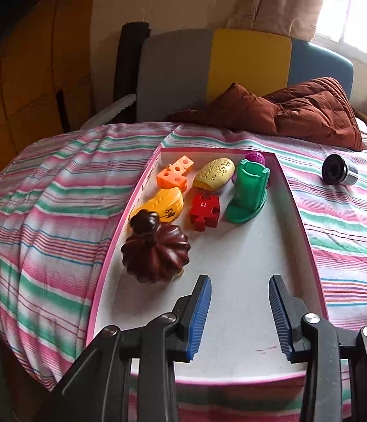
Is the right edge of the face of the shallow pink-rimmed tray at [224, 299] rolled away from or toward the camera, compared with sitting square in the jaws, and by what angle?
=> 5 degrees away from the camera
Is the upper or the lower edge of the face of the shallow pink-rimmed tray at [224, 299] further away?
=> the upper edge
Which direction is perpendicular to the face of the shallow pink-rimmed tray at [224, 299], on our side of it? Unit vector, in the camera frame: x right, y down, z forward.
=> (-0.09, -0.71, -0.70)
